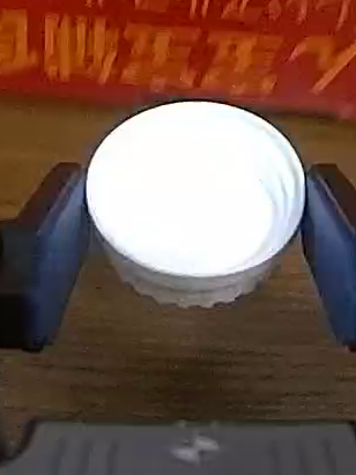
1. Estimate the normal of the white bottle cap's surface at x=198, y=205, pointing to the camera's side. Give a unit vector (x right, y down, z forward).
[-0.04, -0.35, -0.94]
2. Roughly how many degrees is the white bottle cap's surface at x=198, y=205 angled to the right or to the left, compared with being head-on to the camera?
To the left by 1°
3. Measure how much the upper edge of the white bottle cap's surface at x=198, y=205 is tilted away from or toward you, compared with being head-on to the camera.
Away from me by 23°
